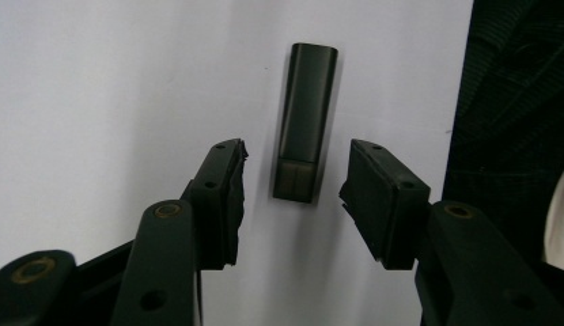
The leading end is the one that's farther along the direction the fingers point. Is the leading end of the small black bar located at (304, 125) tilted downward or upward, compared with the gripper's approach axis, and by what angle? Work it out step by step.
Ends: upper (315, 44); lower (293, 200)
Axis, lower to upper (right, down, forward): (0.14, -0.99, -0.02)
Fingers: (-0.02, -0.30, 0.95)
Result: up by 74°
